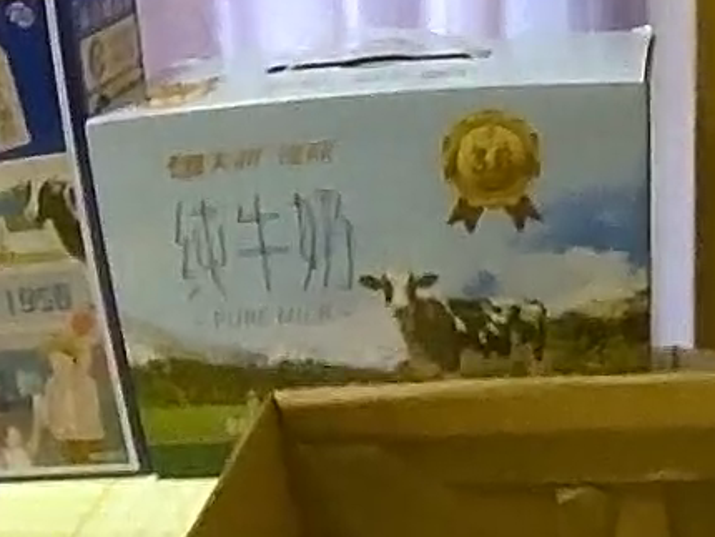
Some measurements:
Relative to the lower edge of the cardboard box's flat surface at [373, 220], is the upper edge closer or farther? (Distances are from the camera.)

closer

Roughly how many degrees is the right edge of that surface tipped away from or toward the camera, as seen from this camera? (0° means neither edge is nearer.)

13° toward

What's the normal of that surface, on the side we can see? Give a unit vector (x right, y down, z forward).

[-0.23, 0.34, -0.91]

